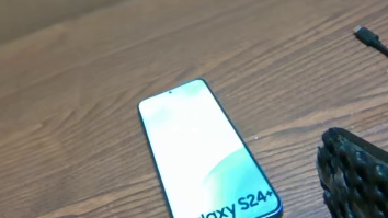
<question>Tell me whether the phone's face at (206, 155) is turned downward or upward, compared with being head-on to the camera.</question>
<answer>Up.</answer>
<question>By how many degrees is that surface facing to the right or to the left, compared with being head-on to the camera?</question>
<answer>Left by 14 degrees.</answer>
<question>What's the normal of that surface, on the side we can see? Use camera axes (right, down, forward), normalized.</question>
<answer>x=-0.22, y=-0.69, z=-0.69</answer>
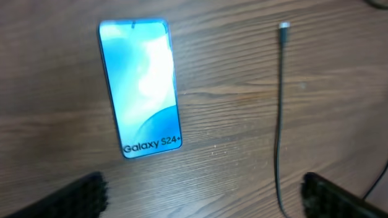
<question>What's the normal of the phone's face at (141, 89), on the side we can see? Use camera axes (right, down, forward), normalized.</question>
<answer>x=0.28, y=0.16, z=-0.95</answer>
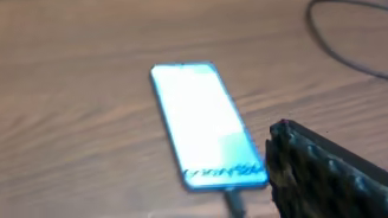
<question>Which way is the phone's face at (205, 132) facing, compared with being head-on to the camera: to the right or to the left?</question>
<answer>Right.</answer>
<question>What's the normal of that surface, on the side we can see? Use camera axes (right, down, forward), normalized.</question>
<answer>x=0.16, y=-0.68, z=-0.72</answer>
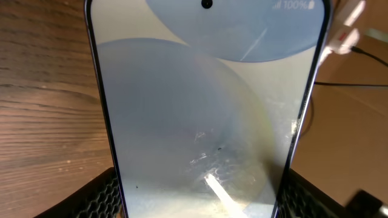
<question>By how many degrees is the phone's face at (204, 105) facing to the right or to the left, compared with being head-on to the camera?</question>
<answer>Left by 1 degree.</answer>
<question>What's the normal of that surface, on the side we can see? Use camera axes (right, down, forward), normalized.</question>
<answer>x=-0.06, y=0.41, z=-0.91</answer>
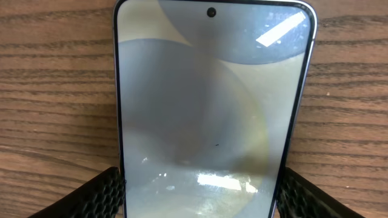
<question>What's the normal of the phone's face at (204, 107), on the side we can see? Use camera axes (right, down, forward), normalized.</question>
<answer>x=-0.09, y=0.27, z=-0.96</answer>
